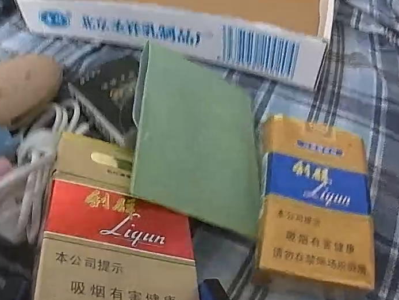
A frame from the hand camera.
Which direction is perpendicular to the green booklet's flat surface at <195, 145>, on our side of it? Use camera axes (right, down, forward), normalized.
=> [0.52, -0.46, -0.72]
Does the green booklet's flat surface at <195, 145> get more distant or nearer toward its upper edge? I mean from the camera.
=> More distant
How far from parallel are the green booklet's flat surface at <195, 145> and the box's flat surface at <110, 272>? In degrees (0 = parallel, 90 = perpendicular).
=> 23°
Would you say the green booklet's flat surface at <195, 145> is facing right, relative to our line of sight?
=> Yes
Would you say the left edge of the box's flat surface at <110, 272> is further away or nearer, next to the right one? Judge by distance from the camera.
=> Nearer
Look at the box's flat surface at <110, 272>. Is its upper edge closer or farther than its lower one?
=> Farther
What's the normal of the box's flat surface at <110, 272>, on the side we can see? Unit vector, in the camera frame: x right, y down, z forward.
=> [0.33, -0.76, -0.56]
